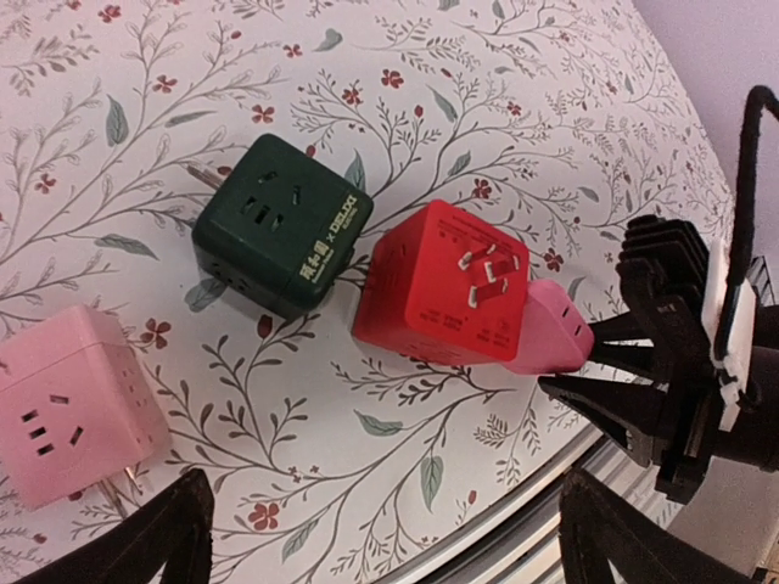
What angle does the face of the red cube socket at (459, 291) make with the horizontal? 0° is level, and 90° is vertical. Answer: 3°
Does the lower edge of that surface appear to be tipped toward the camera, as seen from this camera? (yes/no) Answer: yes
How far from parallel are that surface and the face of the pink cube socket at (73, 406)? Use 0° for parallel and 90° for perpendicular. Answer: 2°
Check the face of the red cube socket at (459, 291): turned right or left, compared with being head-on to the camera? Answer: right
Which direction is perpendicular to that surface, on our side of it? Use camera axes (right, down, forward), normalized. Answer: (0.44, -0.14, -0.89)
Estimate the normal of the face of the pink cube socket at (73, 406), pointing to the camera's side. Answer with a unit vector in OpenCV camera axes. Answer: (0.42, -0.17, -0.89)
